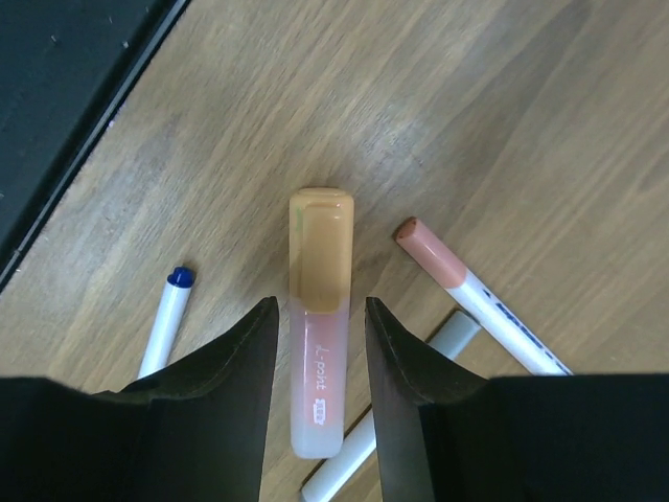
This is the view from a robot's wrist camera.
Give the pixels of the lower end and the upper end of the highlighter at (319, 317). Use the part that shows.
(316, 458) and (323, 188)
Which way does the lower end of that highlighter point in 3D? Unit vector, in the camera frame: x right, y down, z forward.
[-0.04, 0.94, 0.33]
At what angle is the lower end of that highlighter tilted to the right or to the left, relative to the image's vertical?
Left by 2 degrees
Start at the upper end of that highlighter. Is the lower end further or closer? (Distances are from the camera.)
Further
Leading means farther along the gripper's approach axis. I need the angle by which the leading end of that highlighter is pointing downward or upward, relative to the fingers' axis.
Up by 60 degrees
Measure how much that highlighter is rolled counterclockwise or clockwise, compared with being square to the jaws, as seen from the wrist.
CW by 3 degrees
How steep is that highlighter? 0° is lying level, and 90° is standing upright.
2 degrees
